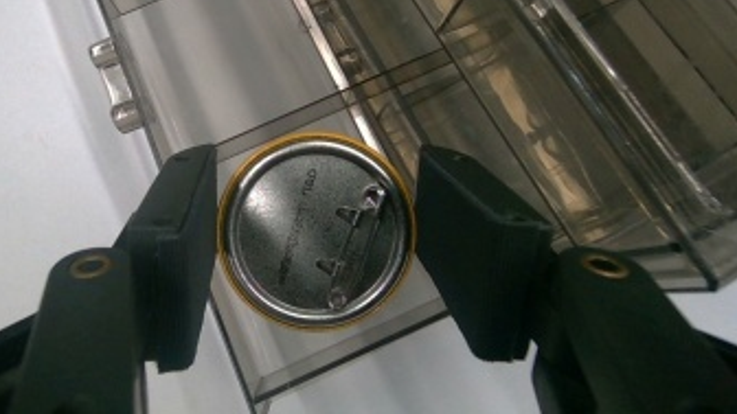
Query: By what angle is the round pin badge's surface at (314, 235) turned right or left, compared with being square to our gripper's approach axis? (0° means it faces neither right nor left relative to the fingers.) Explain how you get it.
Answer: Normal (right, down, forward): (0.12, 0.03, -0.99)
Fingers: (-0.18, -0.41, 0.89)
Result: 5 deg left.
